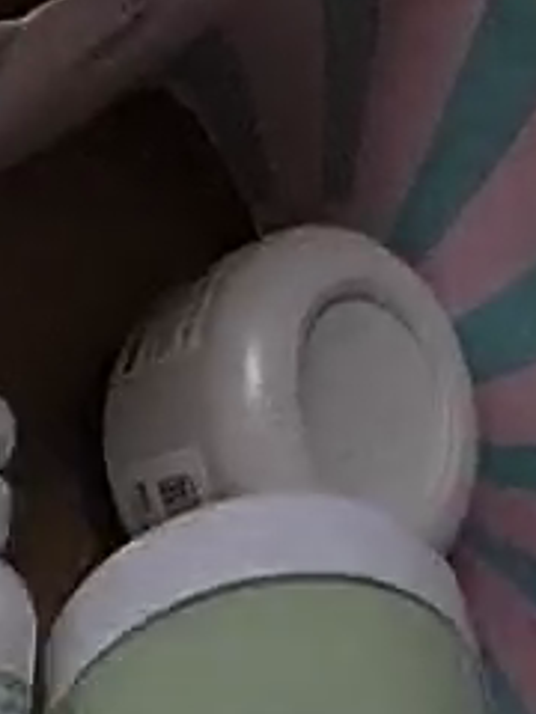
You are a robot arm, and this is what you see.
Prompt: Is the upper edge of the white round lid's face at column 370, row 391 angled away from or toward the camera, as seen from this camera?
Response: Away from the camera.

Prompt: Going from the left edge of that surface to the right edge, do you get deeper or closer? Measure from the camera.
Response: Deeper.

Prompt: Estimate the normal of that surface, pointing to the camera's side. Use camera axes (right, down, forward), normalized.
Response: x=0.63, y=-0.24, z=-0.74

